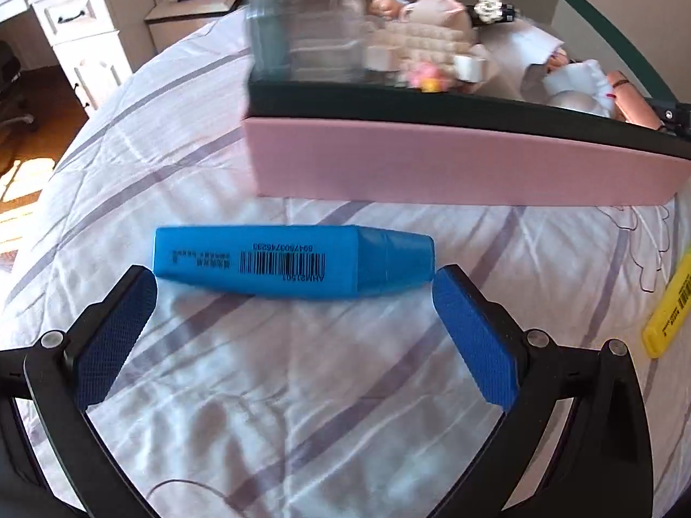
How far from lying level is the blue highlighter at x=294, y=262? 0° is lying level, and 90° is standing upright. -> 2°.
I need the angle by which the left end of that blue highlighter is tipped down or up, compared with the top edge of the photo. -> 2° up.
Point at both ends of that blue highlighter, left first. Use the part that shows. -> x=153, y=251 and x=434, y=262
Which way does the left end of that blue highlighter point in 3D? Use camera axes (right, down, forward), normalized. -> (-1.00, -0.02, -0.07)
